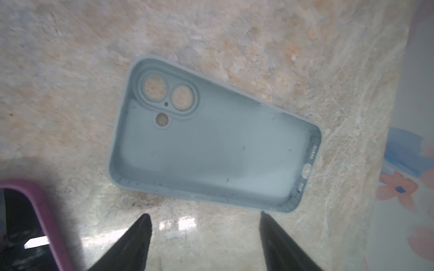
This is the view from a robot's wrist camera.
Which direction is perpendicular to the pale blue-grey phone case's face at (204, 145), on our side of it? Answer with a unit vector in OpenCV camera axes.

(0.32, 0.17, -0.93)

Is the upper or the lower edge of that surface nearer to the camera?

Upper

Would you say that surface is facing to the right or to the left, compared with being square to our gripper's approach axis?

Right

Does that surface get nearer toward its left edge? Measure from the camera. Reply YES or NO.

YES

